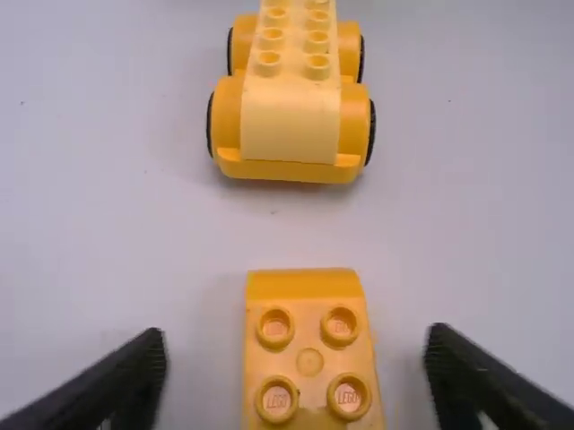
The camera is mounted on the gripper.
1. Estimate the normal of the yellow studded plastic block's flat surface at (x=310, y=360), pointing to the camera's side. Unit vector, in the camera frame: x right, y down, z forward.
(-0.01, -0.55, -0.84)
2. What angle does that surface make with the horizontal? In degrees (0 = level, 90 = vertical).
3 degrees
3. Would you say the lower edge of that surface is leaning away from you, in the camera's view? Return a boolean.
false
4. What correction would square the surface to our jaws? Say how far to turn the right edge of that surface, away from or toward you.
turn it toward me by 1 degree
